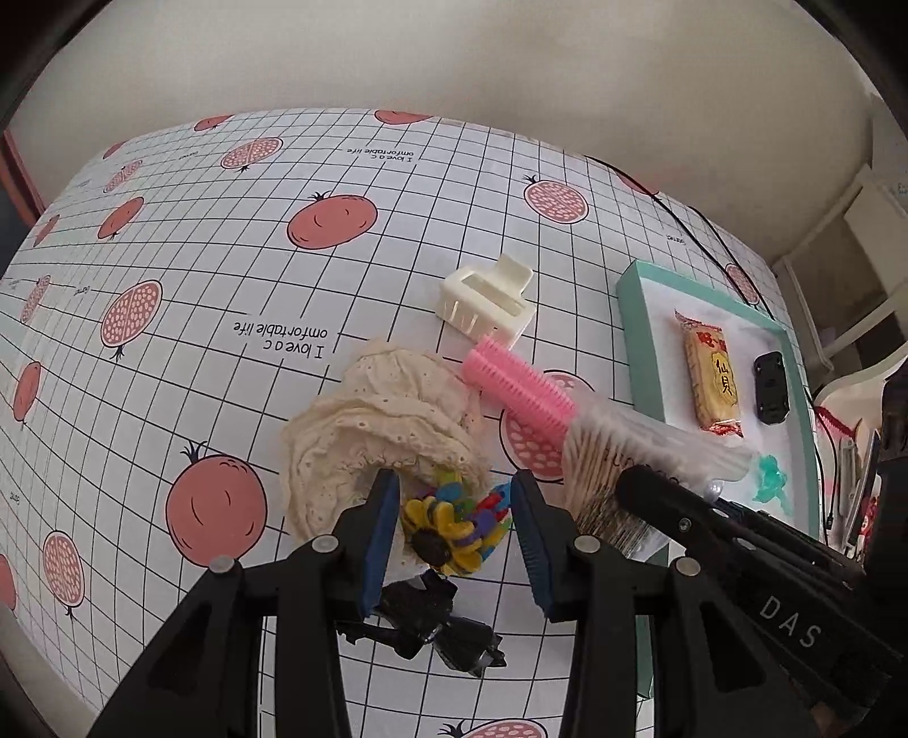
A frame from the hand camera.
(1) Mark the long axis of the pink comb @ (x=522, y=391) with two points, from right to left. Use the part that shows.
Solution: (x=572, y=432) and (x=470, y=350)
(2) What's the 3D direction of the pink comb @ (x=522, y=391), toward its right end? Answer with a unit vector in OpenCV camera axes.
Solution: (0.79, 0.61, -0.07)
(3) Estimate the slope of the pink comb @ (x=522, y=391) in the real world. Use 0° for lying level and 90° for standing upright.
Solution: 5°
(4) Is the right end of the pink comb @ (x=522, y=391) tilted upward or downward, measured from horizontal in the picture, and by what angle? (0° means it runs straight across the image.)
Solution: down by 39°
